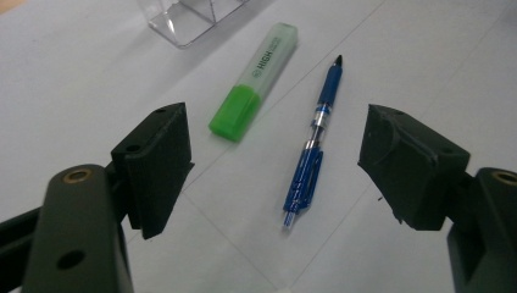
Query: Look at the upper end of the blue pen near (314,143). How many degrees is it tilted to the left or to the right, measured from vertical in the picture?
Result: Right by 16 degrees
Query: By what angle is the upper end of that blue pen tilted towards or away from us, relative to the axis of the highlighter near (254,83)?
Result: Towards by 1 degree
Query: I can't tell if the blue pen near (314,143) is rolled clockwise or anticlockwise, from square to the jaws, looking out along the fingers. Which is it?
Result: Clockwise
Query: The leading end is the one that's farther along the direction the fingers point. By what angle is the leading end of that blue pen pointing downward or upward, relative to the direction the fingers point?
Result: Up by 49 degrees
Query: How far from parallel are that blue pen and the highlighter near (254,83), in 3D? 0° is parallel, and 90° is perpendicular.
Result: 9 degrees
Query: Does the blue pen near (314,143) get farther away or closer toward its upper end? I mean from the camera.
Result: Farther away
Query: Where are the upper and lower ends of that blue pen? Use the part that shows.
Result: (339,55) and (290,228)
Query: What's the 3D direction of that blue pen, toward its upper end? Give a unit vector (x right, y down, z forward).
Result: [0.32, -0.87, 0.38]
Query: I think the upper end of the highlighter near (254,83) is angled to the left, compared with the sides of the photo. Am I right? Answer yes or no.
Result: No
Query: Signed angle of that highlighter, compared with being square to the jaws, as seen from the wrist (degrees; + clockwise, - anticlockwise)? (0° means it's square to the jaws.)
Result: 35
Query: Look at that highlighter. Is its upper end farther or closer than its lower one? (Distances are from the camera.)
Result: Farther
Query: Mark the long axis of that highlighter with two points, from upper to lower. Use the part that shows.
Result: (292,25) and (220,136)
